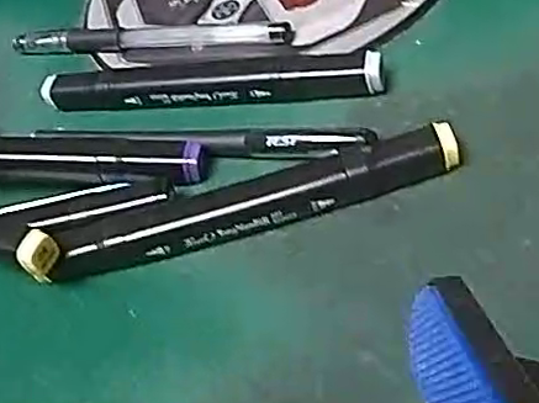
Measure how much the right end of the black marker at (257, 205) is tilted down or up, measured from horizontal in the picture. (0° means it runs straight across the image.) Up by 17°.
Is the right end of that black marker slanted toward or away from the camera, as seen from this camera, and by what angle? Toward the camera by 7°.
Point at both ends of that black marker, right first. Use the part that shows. (458, 141) and (52, 262)
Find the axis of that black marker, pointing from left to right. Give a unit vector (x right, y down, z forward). x=0.95, y=-0.28, z=-0.10
